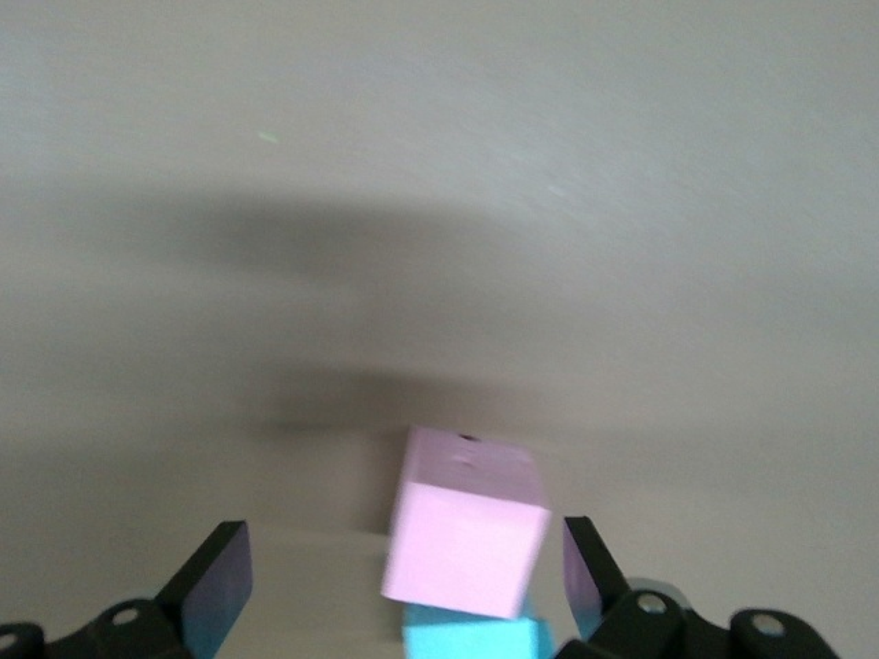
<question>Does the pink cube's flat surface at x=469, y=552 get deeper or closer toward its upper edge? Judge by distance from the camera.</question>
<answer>Closer.</answer>
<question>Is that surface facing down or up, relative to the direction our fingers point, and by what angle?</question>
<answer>6 degrees down.</answer>
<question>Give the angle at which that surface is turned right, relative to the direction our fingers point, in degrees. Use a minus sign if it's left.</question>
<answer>-1</answer>
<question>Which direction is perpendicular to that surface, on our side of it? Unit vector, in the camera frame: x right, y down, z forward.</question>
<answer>[-0.01, 0.22, -0.98]</answer>
